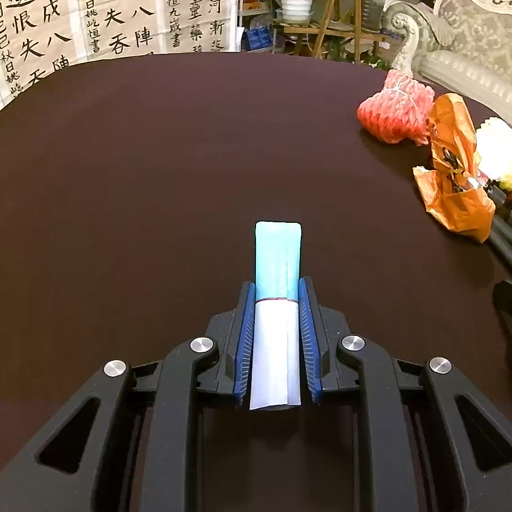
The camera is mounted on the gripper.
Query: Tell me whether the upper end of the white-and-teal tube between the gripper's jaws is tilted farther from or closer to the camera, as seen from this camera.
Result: farther
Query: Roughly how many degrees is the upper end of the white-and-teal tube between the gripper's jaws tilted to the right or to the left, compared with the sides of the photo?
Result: right by 1 degree
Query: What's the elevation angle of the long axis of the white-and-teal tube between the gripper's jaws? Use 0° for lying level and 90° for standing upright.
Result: 0 degrees
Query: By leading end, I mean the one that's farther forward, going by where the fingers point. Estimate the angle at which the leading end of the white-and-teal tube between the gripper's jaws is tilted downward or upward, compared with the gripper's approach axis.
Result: up by 34 degrees
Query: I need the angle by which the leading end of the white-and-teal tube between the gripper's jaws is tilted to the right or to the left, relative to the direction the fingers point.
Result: right by 1 degree
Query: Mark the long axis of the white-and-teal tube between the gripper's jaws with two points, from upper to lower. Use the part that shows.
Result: column 277, row 222 and column 274, row 410
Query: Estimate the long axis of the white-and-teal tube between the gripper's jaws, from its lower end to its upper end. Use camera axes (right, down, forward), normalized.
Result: [0.06, -0.83, 0.55]
